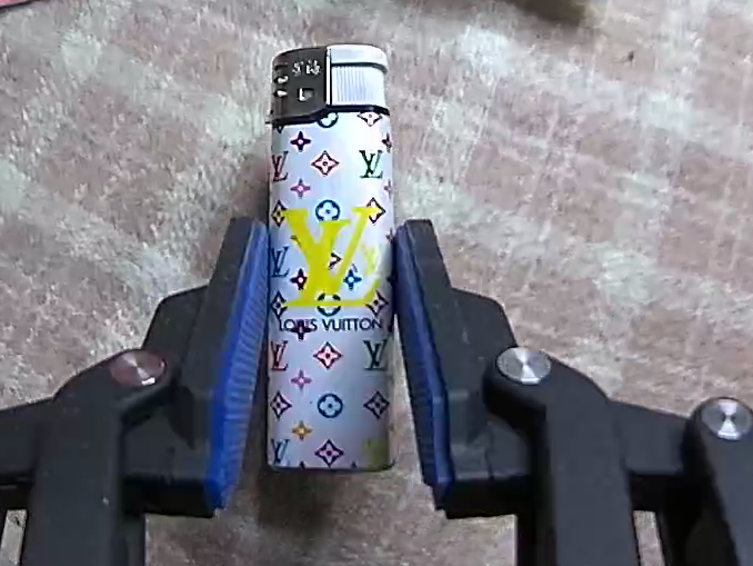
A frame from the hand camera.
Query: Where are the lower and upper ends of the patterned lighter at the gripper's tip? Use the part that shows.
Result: (326, 469) and (334, 45)
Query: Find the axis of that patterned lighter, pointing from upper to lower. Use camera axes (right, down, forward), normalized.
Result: x=0.00, y=1.00, z=-0.07
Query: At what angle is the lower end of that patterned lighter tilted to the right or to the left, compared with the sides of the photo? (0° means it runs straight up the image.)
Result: 1° left
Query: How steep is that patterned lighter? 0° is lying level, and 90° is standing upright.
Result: 2°
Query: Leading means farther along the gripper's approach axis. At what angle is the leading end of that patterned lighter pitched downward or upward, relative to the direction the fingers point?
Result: 52° up
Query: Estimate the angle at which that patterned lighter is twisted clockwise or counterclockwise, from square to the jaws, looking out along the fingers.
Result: 1° CW
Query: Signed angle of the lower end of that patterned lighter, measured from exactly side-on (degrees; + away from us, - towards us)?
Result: -7
